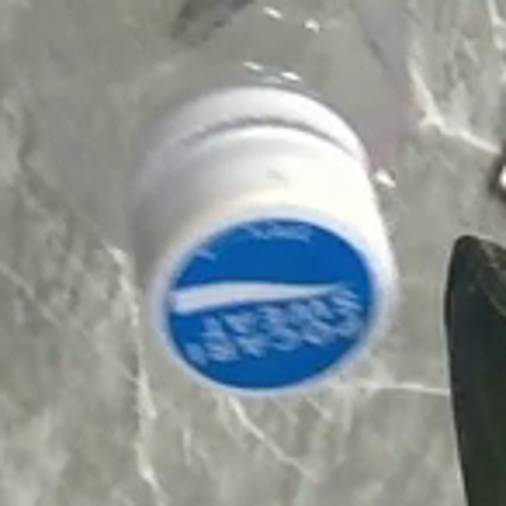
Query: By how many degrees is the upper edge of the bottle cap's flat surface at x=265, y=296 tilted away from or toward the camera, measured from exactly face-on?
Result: 40° toward the camera.
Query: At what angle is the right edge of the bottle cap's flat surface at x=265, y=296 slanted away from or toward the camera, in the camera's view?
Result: 6° away from the camera.
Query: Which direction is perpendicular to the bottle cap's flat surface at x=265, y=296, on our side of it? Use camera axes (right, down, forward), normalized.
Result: x=0.08, y=0.62, z=-0.78
